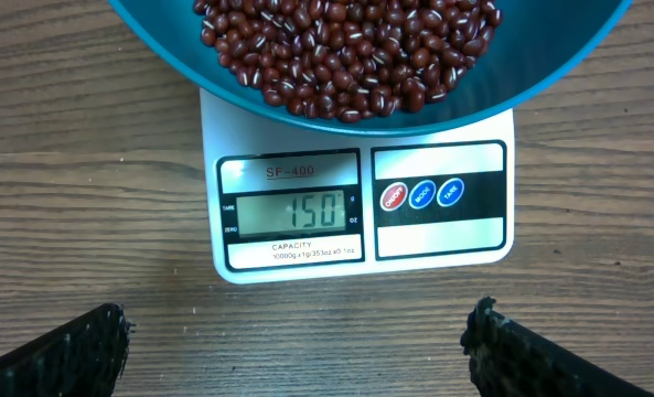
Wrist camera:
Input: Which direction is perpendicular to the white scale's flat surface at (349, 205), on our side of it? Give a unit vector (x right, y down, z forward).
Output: (0.13, 0.10, -0.99)
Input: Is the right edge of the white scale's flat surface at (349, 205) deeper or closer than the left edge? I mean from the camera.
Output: deeper
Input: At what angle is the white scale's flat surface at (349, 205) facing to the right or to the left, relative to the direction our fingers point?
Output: to the right by 4 degrees
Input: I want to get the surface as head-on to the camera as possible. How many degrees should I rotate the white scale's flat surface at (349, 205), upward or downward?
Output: turn it upward by 7 degrees
